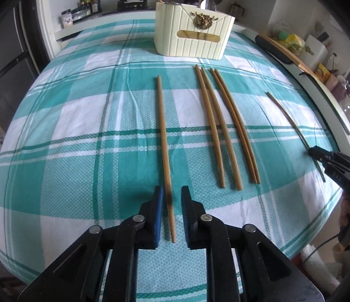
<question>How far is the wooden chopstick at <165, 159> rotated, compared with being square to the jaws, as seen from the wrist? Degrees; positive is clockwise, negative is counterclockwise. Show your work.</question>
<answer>Ends: upper <158, 75>; lower <173, 243>
Axis, lower to upper (right, down, forward): (-0.11, -0.88, 0.46)
Fingers: (-0.04, -0.25, 0.97)
Result: -7</answer>
